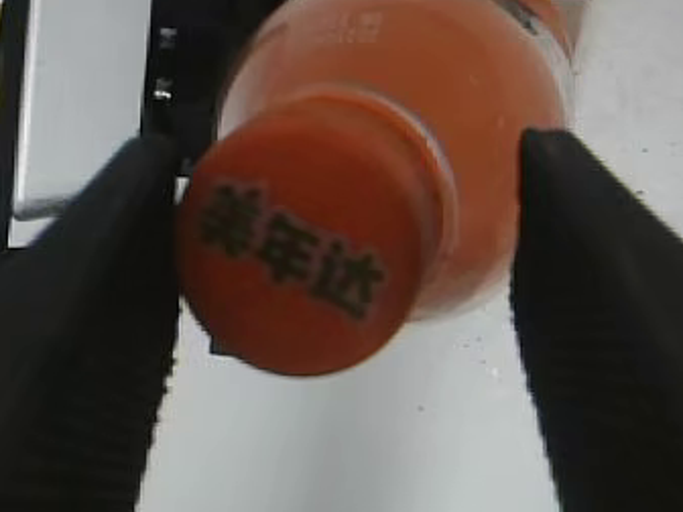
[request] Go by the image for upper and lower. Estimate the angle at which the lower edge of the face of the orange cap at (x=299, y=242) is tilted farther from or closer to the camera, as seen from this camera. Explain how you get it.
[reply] Normal (right, down, forward): x=0.02, y=-0.08, z=-1.00
Result: Closer by 5 degrees.
